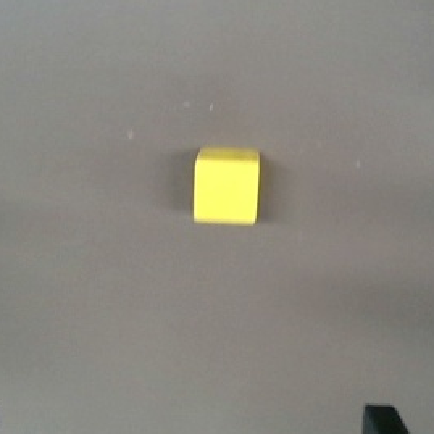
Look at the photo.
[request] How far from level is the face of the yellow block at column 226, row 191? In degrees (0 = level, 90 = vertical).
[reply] 1°
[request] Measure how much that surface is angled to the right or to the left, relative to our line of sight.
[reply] 4° to the left
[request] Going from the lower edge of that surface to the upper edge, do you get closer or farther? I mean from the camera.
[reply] closer
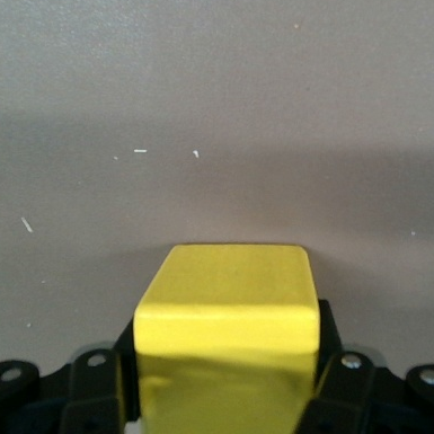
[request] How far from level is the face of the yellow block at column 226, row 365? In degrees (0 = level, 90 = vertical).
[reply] 4°
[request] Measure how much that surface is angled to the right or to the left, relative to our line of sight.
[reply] 5° to the left
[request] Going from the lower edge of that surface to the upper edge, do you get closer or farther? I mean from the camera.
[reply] closer
